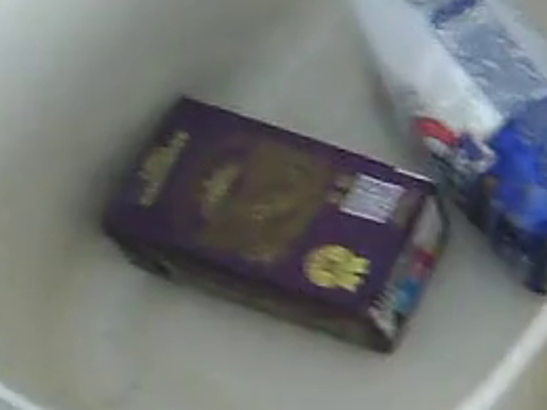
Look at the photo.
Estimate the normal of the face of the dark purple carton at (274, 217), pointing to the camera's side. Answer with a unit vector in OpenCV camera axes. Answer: x=-0.31, y=-0.47, z=-0.83
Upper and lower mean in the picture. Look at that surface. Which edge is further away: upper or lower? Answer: upper
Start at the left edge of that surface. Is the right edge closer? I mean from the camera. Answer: yes
